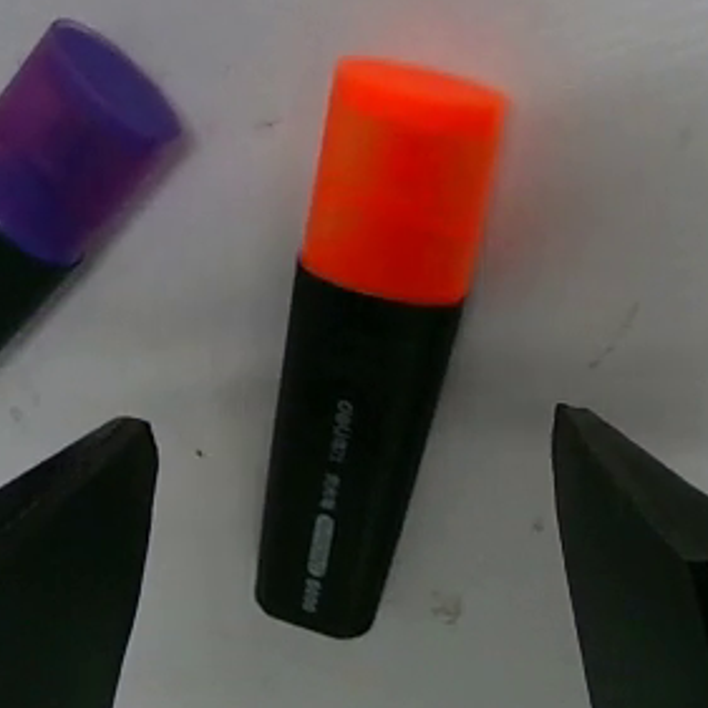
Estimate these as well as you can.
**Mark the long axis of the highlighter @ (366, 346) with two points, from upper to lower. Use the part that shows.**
(422, 68) and (309, 631)

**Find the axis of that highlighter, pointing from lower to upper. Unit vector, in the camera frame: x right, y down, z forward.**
[0.16, -0.85, -0.50]

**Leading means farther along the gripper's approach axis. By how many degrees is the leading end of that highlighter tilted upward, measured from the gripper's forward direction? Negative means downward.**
67

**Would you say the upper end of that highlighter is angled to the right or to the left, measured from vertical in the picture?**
right

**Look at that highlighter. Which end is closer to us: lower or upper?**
upper

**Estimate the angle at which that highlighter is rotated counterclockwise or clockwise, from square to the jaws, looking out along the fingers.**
12 degrees CW

